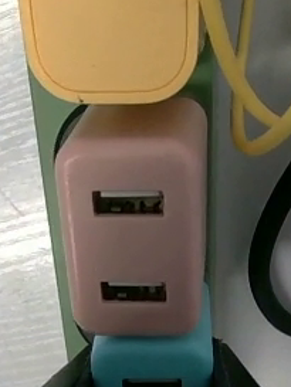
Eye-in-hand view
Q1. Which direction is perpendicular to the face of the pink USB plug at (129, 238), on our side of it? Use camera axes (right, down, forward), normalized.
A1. (-0.07, 0.37, -0.93)

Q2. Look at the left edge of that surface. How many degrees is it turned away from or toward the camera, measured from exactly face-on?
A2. 6° away from the camera

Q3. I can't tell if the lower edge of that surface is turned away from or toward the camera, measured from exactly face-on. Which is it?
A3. Away from the camera

